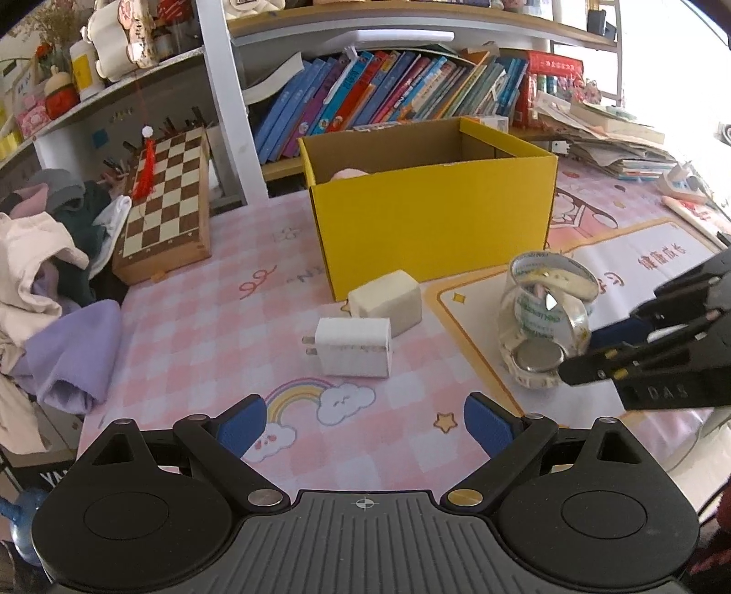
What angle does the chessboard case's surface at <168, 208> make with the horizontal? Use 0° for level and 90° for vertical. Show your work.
Normal (right, down, forward): [0.02, -0.44, -0.90]
Up: [-0.11, -0.76, -0.64]
Result: 25 degrees
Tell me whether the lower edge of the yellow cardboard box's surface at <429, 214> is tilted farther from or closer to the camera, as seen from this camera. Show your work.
Normal (right, down, forward): [0.22, 0.61, -0.76]
Result: farther
